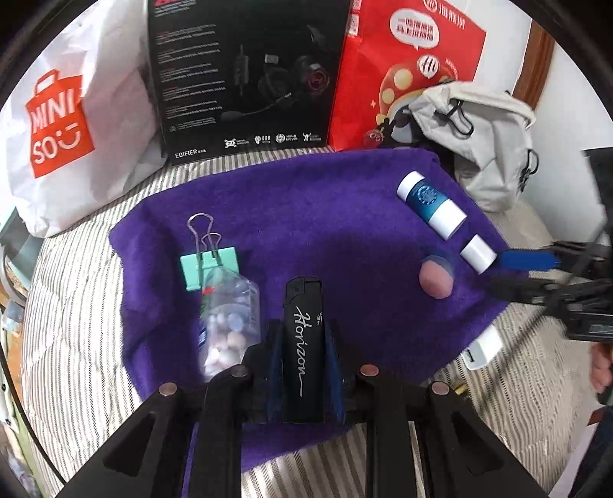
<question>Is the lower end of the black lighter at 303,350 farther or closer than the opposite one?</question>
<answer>Closer.</answer>
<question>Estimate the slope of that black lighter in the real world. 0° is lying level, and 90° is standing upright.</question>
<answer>2 degrees.</answer>
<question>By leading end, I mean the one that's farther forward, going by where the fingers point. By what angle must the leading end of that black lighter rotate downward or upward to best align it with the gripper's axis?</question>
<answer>Turn it downward by 46 degrees.</answer>
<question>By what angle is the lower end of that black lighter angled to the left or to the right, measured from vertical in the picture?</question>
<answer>0 degrees.</answer>
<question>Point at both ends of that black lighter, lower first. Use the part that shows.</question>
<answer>304,422 and 303,277</answer>
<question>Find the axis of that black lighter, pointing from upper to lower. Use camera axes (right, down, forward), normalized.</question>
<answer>(0.01, 0.84, -0.55)</answer>
